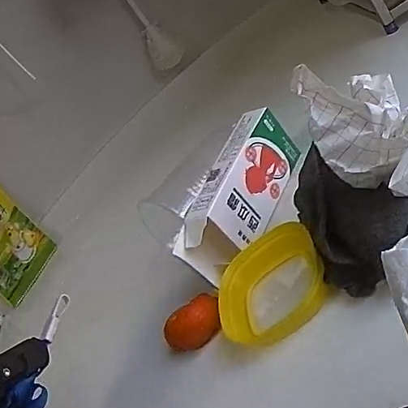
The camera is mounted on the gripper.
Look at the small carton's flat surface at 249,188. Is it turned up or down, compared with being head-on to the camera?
up

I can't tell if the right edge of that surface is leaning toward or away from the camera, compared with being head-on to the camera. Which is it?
away

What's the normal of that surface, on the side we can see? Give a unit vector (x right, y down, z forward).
x=0.63, y=-0.10, z=-0.77

